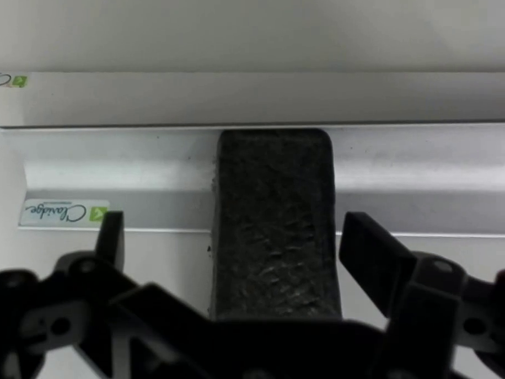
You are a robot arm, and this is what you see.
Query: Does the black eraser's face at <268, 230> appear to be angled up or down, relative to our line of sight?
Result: up
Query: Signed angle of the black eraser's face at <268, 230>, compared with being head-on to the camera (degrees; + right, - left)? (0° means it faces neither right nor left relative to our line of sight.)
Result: 9
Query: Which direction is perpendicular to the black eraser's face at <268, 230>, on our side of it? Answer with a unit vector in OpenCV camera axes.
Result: x=0.11, y=-0.35, z=-0.93
